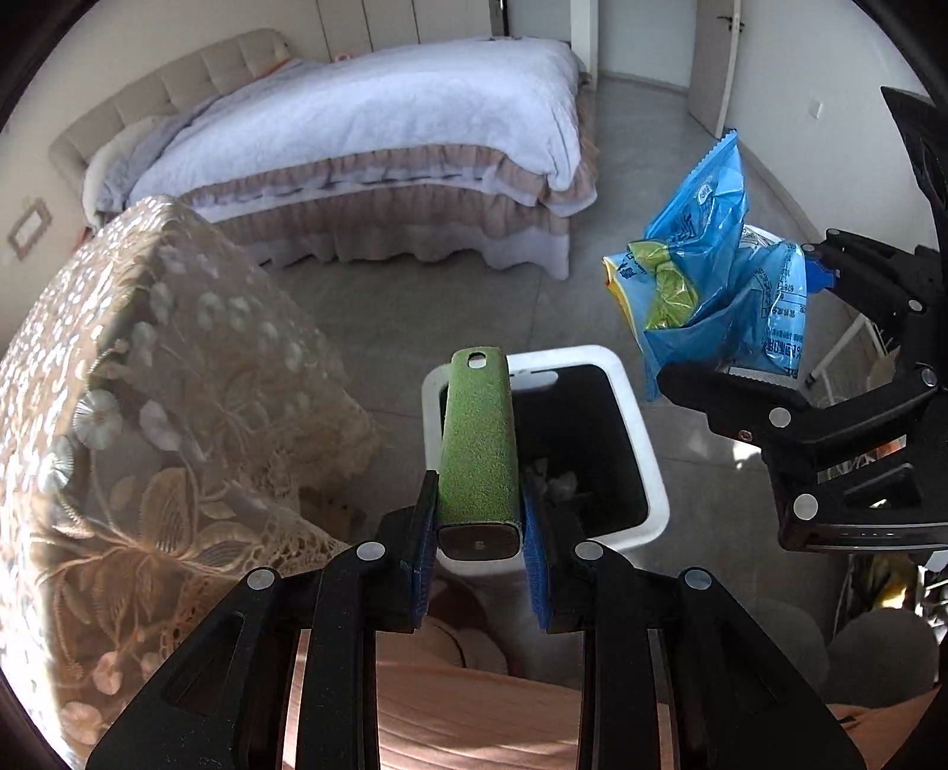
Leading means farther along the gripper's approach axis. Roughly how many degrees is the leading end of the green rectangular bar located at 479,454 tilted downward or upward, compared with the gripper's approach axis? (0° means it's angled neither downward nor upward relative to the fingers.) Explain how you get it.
Ends: upper 477,346; lower 481,561
Axis, lower to upper (right, down, forward): (-0.01, -0.66, 0.75)
Fingers: (-0.01, -0.23, 0.97)
Result: up by 28 deg
